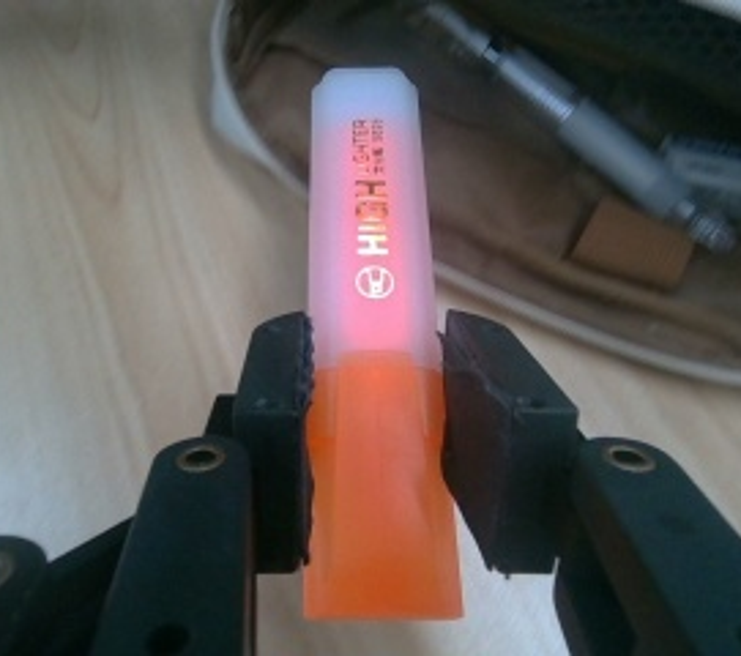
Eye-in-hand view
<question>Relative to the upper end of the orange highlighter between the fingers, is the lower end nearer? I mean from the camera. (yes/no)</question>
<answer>yes</answer>
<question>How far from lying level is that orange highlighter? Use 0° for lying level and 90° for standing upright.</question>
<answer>1°</answer>
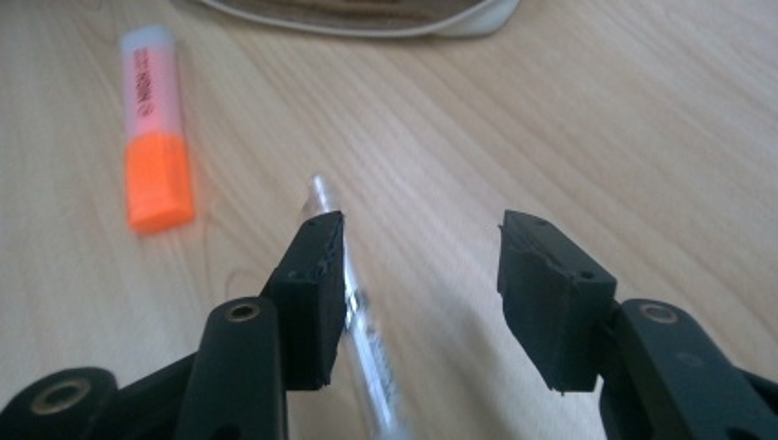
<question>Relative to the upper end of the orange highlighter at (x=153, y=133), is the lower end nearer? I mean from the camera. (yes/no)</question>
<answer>yes</answer>
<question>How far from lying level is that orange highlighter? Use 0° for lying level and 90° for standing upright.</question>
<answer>1°</answer>
